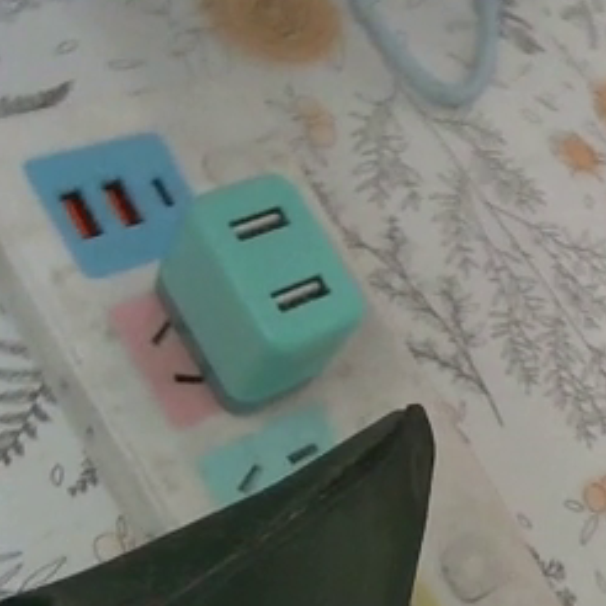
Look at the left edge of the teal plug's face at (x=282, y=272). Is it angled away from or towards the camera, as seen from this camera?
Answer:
towards
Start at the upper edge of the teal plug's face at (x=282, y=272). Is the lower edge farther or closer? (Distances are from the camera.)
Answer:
closer
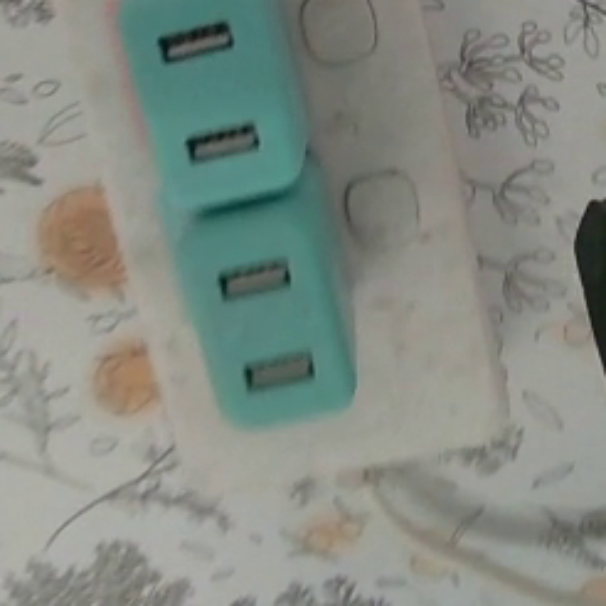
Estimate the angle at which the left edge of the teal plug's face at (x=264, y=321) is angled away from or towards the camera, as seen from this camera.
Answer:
0°
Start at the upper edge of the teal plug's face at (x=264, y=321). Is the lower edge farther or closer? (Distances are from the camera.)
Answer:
farther
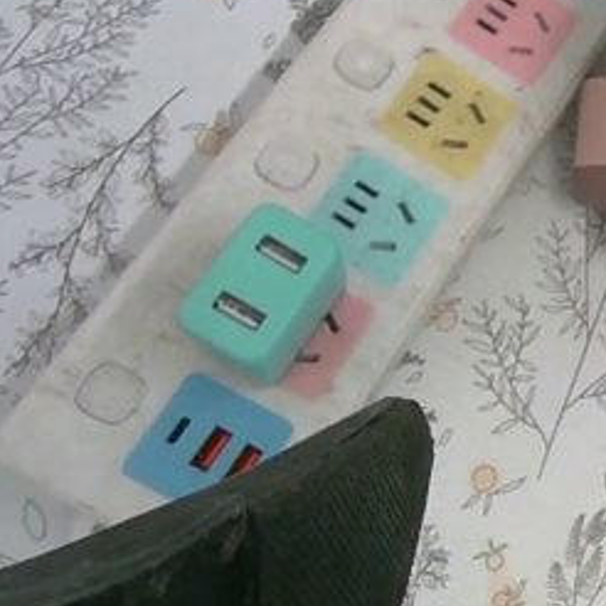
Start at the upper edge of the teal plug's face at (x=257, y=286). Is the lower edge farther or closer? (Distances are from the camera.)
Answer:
closer
